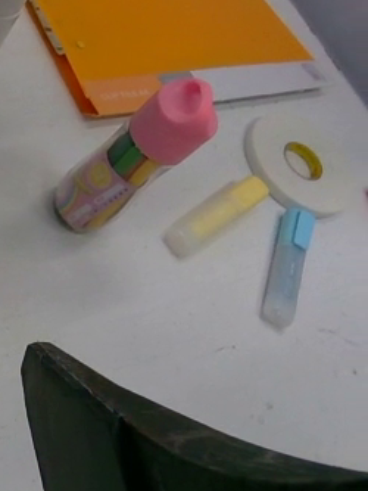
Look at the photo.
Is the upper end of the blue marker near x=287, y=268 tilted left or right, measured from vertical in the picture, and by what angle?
right by 14 degrees
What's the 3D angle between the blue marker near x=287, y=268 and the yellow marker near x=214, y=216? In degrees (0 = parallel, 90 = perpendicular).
27 degrees
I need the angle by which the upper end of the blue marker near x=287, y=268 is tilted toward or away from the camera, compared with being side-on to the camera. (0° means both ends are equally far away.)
away from the camera by 39 degrees
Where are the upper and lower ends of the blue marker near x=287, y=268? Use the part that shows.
x=302, y=208 and x=273, y=327
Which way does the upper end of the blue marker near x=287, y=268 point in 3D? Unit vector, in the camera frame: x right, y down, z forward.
[0.22, -0.74, 0.63]
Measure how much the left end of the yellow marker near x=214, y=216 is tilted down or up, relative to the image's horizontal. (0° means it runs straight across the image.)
down by 35 degrees
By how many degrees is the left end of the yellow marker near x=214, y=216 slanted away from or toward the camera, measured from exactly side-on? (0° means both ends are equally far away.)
toward the camera by 46 degrees
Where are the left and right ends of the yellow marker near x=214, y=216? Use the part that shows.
x=169, y=248 and x=263, y=182
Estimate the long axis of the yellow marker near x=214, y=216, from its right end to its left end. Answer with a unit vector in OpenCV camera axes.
[-0.58, 0.45, -0.68]
